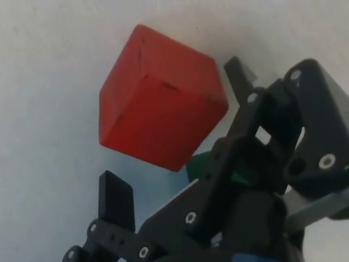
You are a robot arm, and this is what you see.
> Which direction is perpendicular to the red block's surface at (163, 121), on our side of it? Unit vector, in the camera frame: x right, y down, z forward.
[0.16, 0.62, -0.77]
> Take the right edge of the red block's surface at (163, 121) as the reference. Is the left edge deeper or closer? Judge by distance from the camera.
Closer.
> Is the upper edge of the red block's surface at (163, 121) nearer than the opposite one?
Yes.
